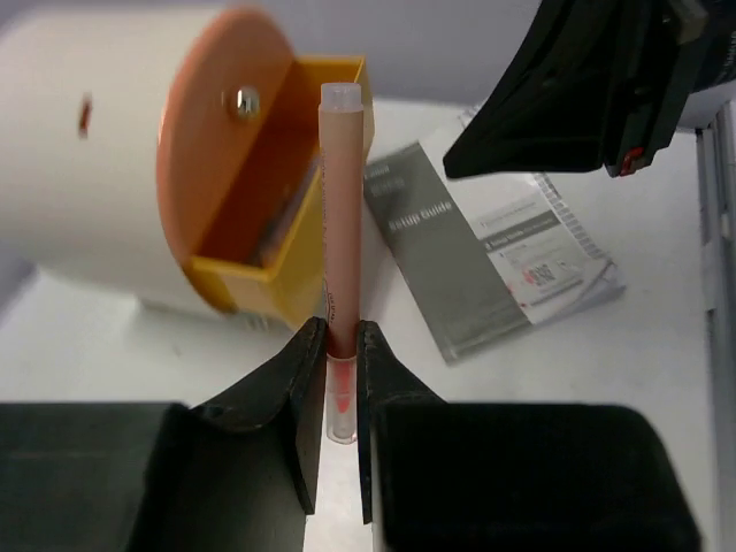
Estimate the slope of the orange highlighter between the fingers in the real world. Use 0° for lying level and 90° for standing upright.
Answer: 57°
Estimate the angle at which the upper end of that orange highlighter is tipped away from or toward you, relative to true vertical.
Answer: 29° away from me
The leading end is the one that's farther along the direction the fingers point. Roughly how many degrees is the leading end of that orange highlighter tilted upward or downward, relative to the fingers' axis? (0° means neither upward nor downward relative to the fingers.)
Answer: 68° upward
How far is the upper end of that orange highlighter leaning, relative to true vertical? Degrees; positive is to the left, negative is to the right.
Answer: -19
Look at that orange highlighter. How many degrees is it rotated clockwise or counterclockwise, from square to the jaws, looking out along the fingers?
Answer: 2° clockwise
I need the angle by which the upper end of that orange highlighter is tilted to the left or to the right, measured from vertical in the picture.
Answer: 0°
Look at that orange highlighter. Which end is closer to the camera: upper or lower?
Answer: the upper end
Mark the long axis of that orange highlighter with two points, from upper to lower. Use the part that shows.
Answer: (344,83) and (341,443)
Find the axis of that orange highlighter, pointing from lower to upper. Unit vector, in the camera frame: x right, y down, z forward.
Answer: [0.03, -0.88, -0.48]
